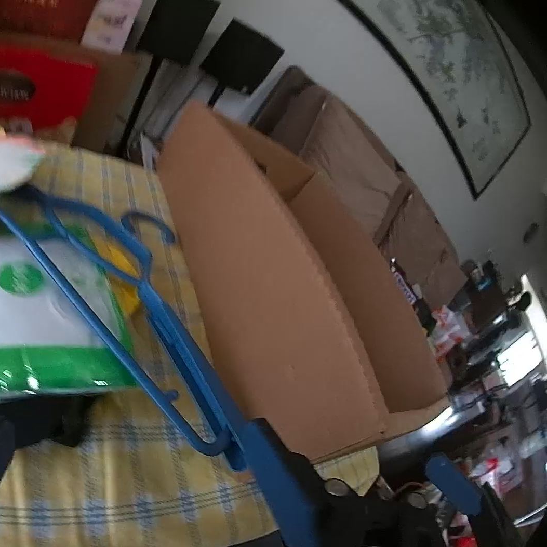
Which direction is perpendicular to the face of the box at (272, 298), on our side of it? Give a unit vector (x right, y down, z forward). [-0.66, -0.21, -0.72]
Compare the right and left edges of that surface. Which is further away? left
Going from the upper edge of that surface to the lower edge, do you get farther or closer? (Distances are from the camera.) closer
